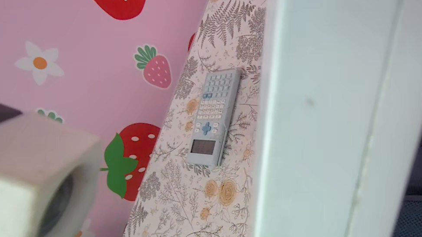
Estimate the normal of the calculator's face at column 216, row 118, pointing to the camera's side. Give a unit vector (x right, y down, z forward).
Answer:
(-0.72, -0.30, -0.62)
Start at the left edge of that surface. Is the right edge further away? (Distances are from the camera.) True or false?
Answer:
false
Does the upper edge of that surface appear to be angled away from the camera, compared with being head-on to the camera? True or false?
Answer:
true
